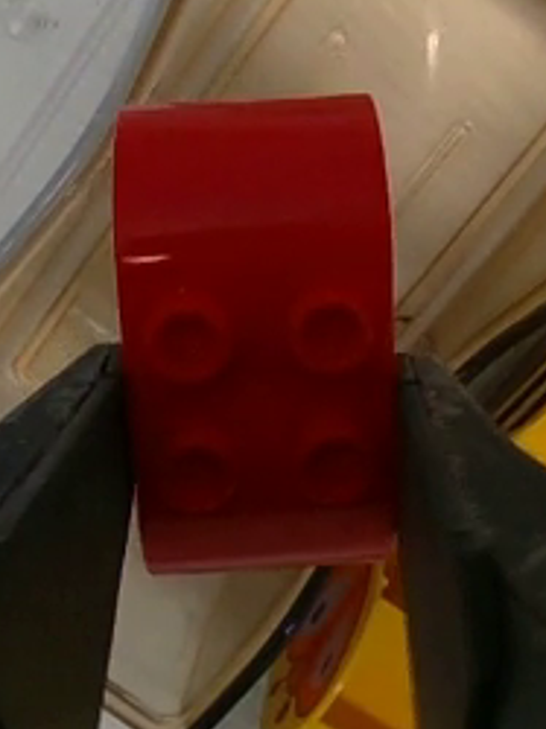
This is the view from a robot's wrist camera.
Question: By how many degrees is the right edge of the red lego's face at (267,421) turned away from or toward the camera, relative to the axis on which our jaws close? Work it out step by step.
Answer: Normal (right, down, forward): (-0.01, 0.36, -0.93)
Line between the fingertips: (1.00, 0.00, -0.04)
Result: Away from the camera by 2°

